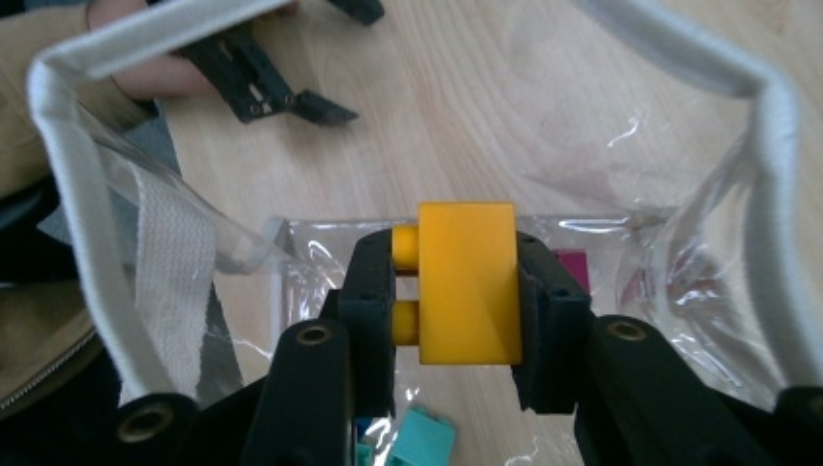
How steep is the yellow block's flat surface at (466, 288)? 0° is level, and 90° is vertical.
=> 4 degrees
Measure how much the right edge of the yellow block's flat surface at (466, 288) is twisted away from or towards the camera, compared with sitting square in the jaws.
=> Towards by 3 degrees
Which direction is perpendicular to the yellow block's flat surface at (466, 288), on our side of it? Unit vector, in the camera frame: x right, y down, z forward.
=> (-0.04, -0.21, -0.98)
